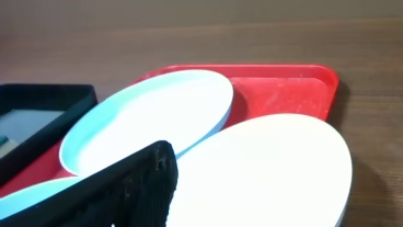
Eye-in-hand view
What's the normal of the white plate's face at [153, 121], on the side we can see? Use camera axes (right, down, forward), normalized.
(-0.31, -0.78, -0.54)

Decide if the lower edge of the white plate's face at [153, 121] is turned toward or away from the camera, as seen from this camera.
toward the camera

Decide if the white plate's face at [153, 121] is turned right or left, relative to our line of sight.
left

